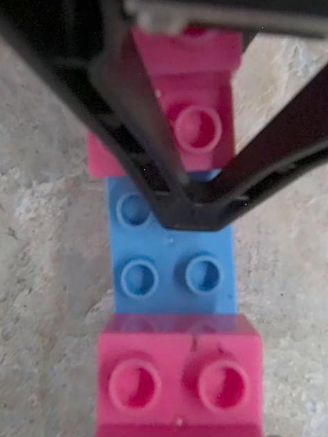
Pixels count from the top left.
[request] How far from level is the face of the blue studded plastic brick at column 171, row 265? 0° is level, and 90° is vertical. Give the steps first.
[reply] Normal (right, down, forward): x=-0.07, y=-0.04, z=-1.00
Up: x=-0.07, y=0.00, z=-1.00
Result: 3 degrees
